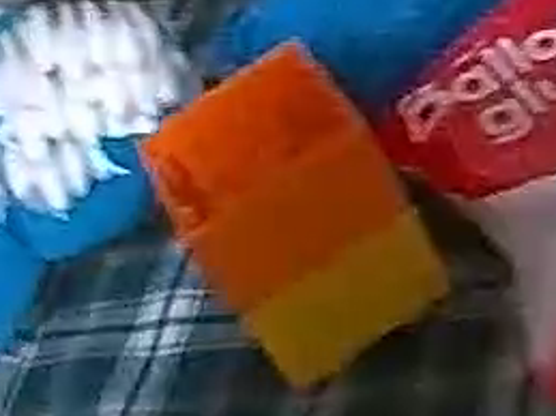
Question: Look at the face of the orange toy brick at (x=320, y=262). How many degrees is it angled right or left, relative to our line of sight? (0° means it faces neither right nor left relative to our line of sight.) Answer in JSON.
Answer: {"direction": "right", "degrees": 11}

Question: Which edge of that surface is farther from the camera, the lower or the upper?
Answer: The lower edge.

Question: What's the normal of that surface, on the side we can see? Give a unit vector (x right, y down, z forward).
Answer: [0.14, 0.48, -0.87]

